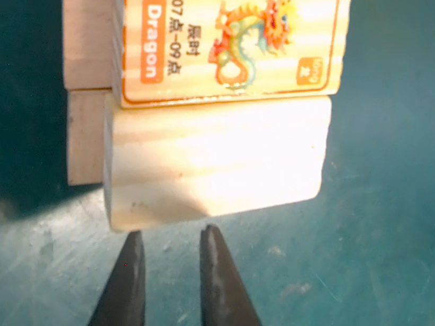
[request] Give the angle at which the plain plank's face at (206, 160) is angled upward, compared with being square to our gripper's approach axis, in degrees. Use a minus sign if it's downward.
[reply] 15
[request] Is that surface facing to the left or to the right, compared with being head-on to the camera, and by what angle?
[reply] 25 deg to the right
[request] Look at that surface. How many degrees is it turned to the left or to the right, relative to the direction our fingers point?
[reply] 16 deg to the right
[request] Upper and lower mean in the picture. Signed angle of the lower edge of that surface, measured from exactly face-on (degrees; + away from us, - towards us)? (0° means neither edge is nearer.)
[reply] 29
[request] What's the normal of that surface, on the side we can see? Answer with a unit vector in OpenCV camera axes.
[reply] (0.40, 0.46, -0.80)
